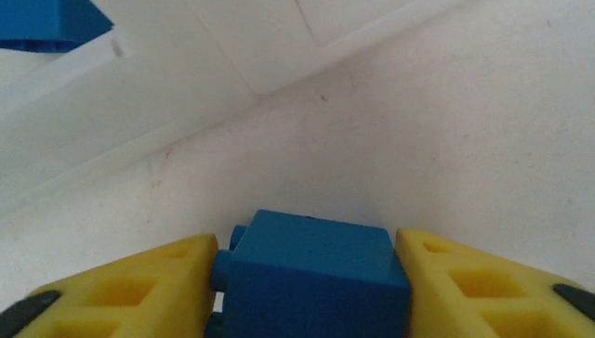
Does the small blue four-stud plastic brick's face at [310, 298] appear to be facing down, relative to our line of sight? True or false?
true

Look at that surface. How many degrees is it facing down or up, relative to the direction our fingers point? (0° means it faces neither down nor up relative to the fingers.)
up by 25 degrees

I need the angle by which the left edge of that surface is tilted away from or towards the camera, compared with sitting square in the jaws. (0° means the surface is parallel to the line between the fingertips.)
0 degrees

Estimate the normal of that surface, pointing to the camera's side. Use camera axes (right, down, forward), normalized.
(-0.01, 0.16, -0.99)

